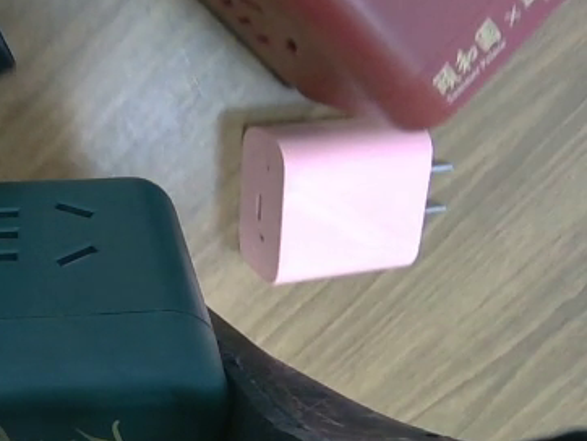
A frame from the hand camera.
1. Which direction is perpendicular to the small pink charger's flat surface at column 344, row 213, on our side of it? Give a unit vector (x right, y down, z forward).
(0.44, 0.36, -0.82)
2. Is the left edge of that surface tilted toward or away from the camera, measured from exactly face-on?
Toward.
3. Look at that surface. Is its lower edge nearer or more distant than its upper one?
More distant.
